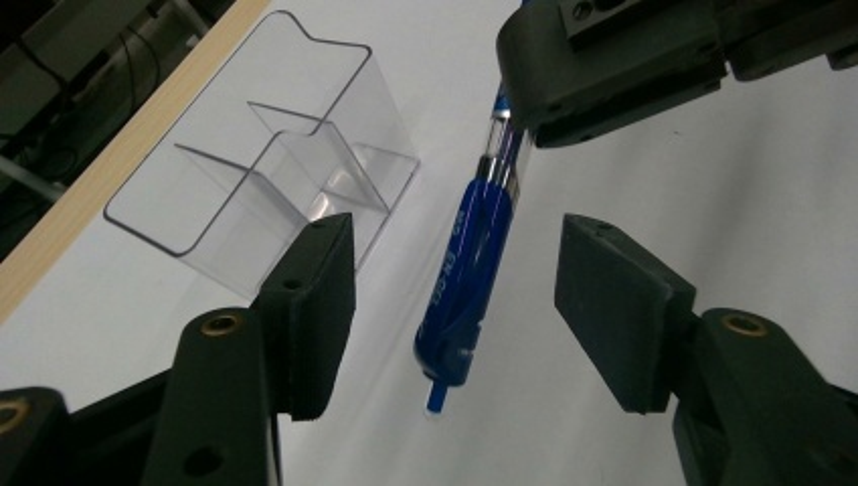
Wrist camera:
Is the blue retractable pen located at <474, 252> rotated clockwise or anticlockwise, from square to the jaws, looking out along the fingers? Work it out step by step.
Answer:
Ends: upper <520, 92>; lower <427, 411>
Axis, lower to upper (right, down, forward): x=0.27, y=-0.96, z=-0.08
Fingers: x=0.00, y=-0.30, z=0.95
Result: clockwise
